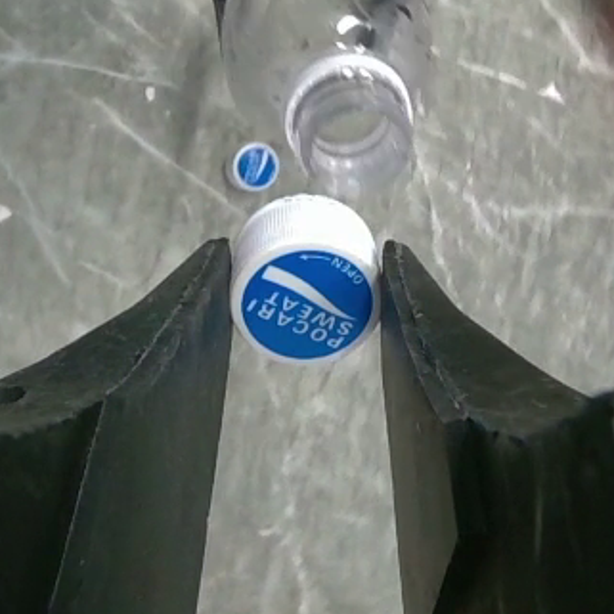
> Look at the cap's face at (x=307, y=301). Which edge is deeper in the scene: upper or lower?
Lower.
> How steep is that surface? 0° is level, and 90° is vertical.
27°.
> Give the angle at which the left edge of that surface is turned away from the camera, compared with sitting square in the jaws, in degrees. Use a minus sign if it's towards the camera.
-3
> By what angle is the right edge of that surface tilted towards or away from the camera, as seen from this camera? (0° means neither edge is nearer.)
1° away.
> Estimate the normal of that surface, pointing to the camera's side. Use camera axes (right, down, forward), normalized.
(0.02, 0.53, -0.85)
